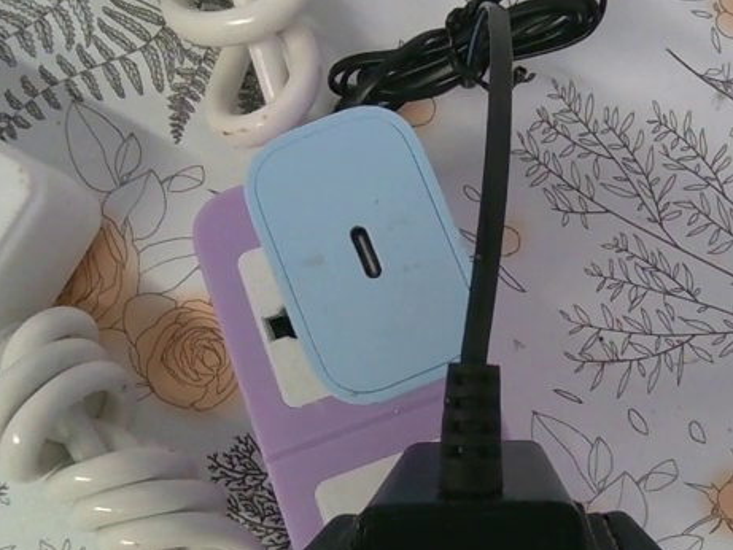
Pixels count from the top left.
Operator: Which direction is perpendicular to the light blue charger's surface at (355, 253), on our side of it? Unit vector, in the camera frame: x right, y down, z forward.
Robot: x=-0.08, y=-0.15, z=-0.99
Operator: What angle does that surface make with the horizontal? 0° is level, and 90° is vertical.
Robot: 1°.
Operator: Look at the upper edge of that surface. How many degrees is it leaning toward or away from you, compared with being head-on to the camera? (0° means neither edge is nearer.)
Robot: 11° away.
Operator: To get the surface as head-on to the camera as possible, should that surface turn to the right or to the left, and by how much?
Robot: Turn it 5° right.
